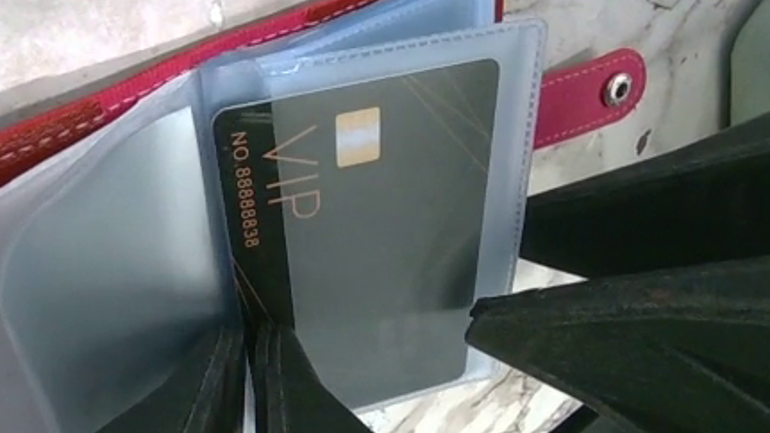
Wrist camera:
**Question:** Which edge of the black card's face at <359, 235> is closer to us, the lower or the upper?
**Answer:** The upper edge.

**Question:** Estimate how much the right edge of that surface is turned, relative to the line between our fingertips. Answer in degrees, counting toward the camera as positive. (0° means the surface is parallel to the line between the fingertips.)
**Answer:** -16

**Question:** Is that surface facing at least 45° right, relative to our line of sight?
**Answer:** No.

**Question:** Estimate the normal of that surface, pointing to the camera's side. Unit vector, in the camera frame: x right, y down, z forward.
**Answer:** (0.38, 0.51, -0.77)

